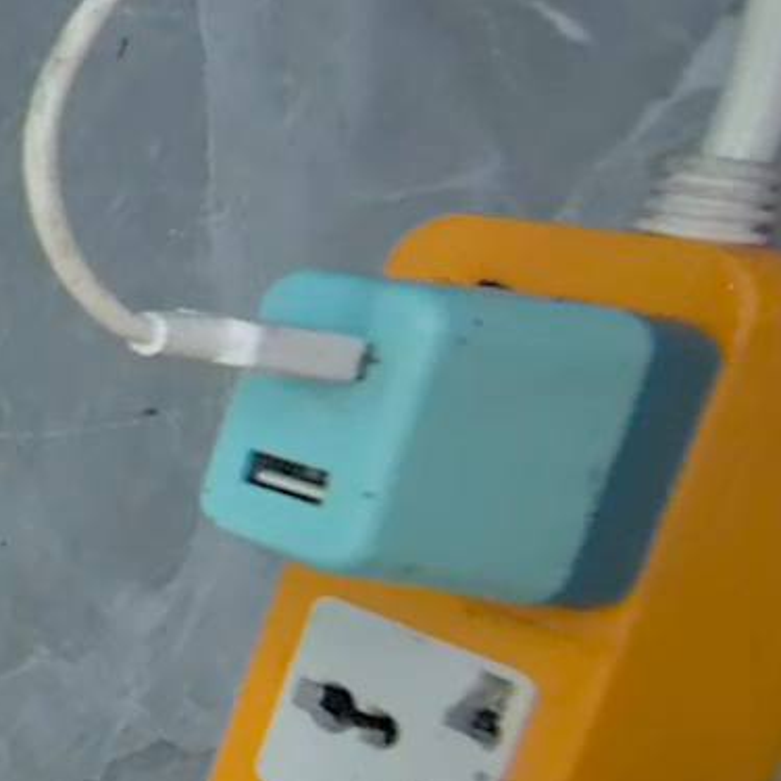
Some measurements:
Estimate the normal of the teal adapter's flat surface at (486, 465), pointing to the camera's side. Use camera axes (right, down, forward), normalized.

[0.69, 0.23, -0.68]

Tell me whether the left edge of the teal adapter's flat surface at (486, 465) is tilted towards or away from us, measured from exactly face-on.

towards

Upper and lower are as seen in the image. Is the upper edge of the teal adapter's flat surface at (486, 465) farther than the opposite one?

no

